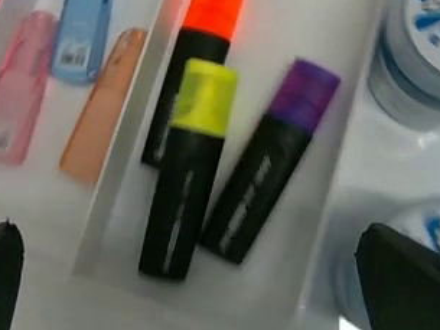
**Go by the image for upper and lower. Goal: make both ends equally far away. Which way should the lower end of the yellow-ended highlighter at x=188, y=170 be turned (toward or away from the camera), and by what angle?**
Turn it away from the camera by 4°

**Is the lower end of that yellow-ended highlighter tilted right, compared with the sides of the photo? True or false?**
False

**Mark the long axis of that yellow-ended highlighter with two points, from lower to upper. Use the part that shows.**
x=162, y=278 and x=215, y=63

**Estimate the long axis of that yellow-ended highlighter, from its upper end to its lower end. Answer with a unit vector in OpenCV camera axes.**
(-0.23, 0.97, -0.09)

